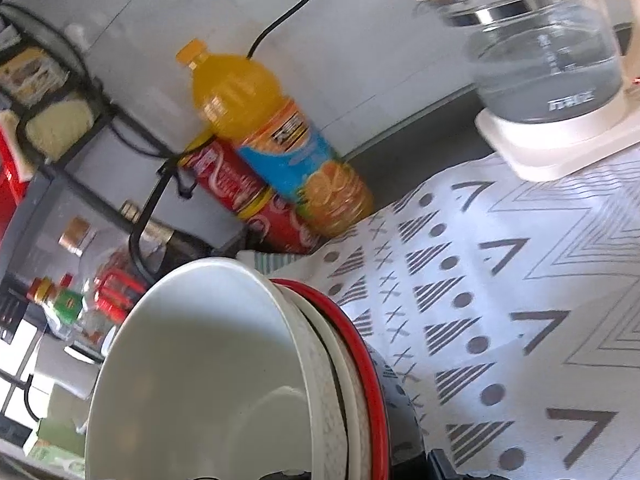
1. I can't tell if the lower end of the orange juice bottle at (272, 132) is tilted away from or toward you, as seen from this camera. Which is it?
Away from me
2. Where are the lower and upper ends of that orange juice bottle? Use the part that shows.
(354, 227) and (188, 42)
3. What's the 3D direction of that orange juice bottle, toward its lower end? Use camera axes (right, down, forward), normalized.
(0.62, 0.67, 0.42)
